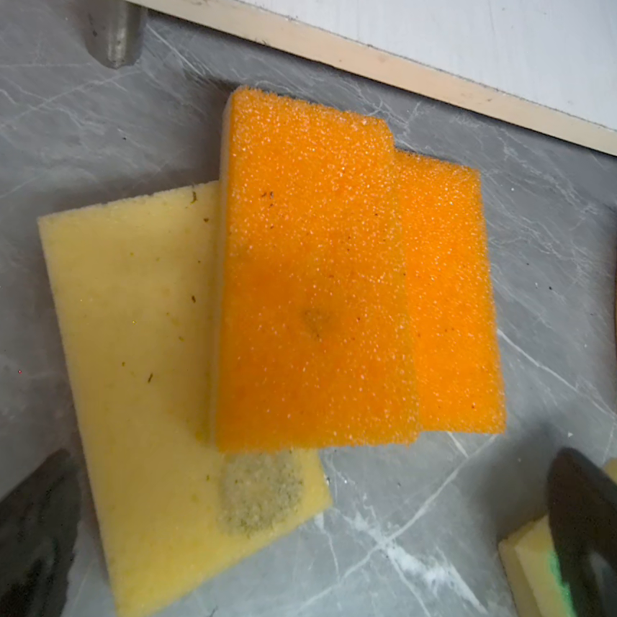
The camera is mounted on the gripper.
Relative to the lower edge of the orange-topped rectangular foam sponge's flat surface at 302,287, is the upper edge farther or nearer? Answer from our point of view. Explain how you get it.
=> Normal (right, down, forward): (0.38, -0.17, -0.91)
Result: farther
